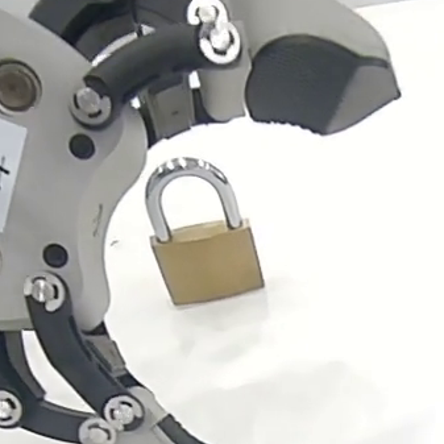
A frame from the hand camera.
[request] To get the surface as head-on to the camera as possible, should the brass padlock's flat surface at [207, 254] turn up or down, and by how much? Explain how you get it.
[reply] Normal (right, down, forward): (0.04, 0.41, -0.91)
Result: turn it 26 deg up
